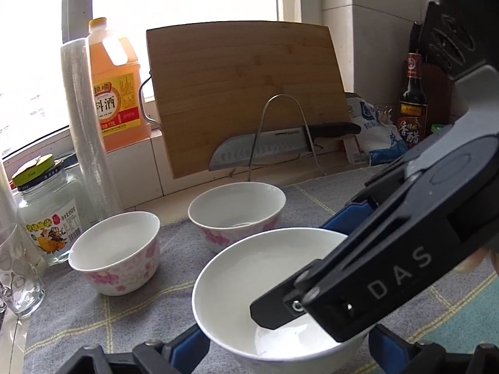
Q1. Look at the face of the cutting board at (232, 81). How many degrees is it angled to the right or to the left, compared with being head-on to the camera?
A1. To the right by 22 degrees.

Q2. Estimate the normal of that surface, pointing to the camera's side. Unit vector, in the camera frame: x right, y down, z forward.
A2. x=0.40, y=0.00, z=-0.92

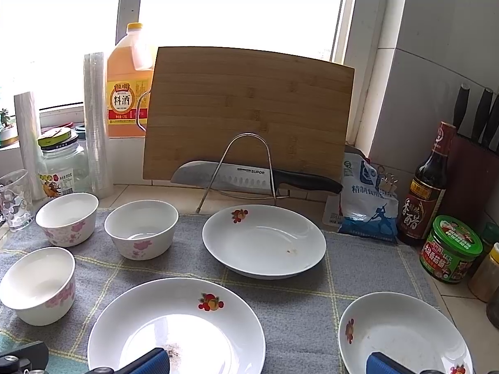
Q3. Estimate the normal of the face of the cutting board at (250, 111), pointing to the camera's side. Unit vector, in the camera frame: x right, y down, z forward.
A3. x=0.03, y=0.11, z=-0.99

